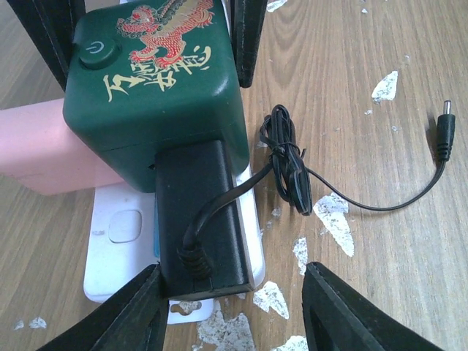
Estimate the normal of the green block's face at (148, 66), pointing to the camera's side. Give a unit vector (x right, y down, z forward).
[-0.11, -0.41, -0.91]
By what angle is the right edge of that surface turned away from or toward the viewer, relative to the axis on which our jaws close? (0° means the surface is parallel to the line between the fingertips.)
Toward the viewer by 6 deg
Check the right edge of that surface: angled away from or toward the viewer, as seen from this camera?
Toward the viewer
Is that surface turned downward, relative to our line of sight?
No
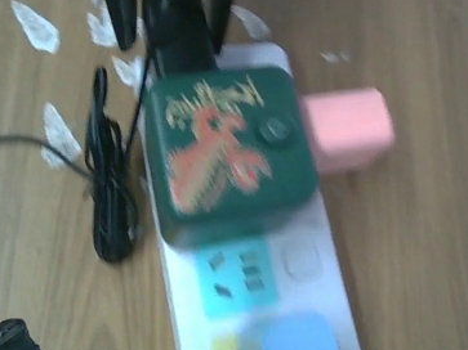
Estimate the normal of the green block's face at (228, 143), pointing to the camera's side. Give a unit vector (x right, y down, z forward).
[0.14, -0.30, -0.94]
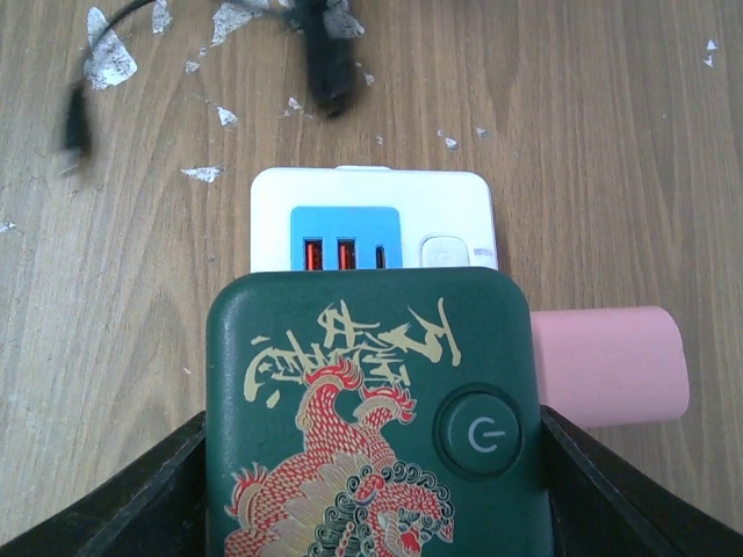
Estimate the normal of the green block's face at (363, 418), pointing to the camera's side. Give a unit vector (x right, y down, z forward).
[0.10, -0.18, -0.98]
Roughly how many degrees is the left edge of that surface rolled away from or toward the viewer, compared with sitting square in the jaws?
Toward the viewer by 7 deg
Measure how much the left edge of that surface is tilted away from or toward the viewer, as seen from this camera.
Toward the viewer by 5 deg
